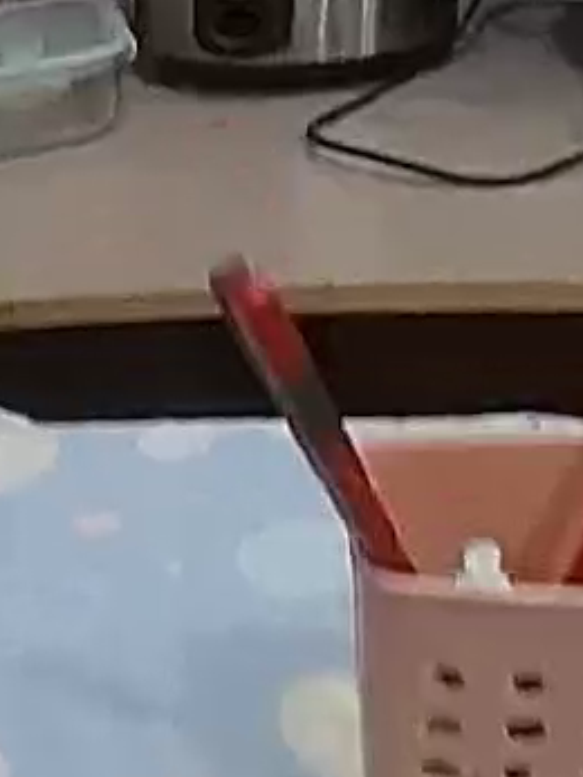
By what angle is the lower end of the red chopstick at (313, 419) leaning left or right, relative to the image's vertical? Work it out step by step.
Ends: lower (400, 578); upper (228, 259)
Result: 28° right.
